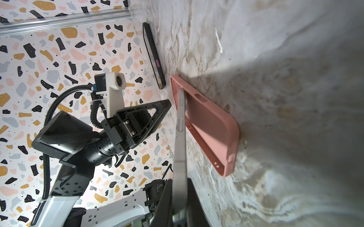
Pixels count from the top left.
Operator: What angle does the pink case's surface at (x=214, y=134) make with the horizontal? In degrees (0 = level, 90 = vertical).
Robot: 1 deg.
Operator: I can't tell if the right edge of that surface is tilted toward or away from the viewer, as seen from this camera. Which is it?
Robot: Toward.
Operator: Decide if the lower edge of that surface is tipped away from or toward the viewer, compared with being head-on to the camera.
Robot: Away.
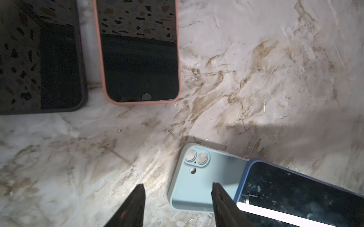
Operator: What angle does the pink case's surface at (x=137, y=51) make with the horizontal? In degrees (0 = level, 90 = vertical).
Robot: 0 deg.
